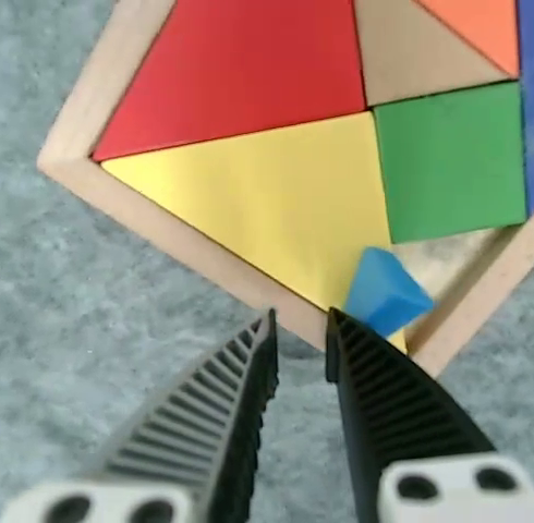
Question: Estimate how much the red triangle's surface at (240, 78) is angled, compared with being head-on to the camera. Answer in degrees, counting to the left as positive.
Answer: 8

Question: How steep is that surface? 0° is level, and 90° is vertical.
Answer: 1°

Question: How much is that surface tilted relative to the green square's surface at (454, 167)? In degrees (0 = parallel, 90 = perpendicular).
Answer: 1°

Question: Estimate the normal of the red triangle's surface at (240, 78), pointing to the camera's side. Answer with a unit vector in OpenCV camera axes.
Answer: (-0.09, 0.35, -0.93)

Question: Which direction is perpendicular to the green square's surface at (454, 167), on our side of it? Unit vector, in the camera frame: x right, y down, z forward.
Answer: (-0.08, 0.34, -0.94)

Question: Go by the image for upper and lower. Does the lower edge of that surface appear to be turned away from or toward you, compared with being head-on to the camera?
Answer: Away

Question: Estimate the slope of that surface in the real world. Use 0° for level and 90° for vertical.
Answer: 2°

